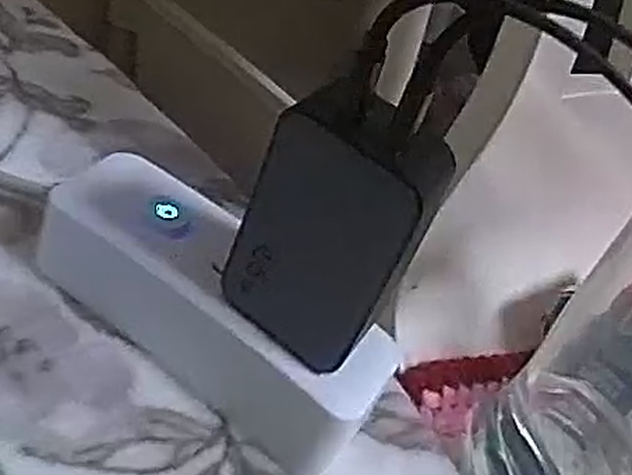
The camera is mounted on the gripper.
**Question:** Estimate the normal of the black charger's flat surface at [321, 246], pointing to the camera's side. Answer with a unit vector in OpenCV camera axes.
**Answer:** x=-0.37, y=0.39, z=-0.84

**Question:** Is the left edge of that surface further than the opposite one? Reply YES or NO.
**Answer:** YES

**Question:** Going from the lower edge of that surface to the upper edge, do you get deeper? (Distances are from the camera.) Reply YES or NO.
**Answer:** NO

